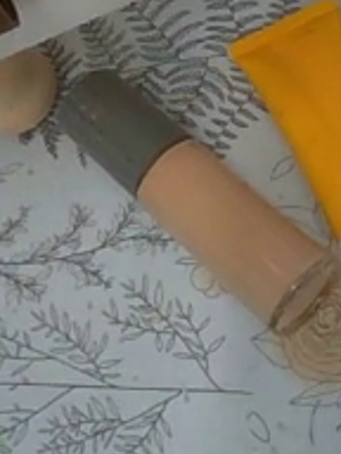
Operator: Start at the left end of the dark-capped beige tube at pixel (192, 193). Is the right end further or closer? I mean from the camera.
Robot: Closer
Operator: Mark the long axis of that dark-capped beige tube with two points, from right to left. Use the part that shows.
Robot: (315, 305) and (73, 83)
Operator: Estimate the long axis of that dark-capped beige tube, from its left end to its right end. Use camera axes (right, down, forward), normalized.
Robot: x=0.68, y=0.64, z=-0.37
